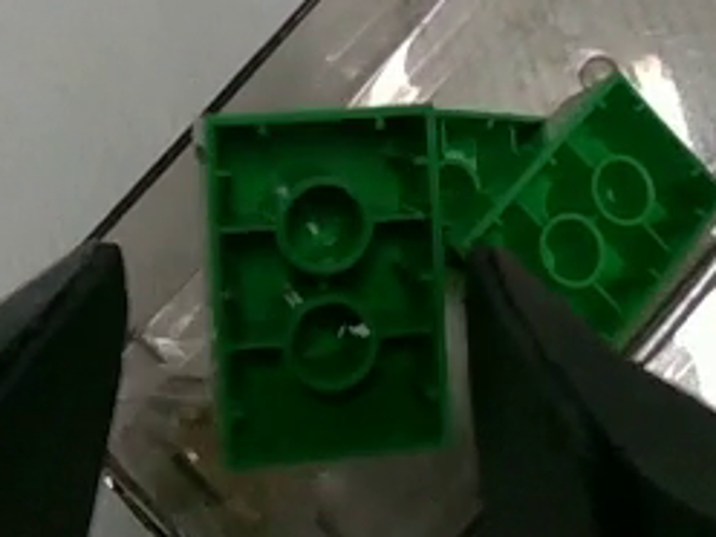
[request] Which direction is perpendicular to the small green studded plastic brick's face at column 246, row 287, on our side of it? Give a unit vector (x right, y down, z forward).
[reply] x=0.10, y=-0.09, z=-0.99
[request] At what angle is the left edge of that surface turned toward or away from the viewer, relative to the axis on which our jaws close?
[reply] Toward the viewer by 5°.
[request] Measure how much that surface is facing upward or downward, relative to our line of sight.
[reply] Upward by 5°.
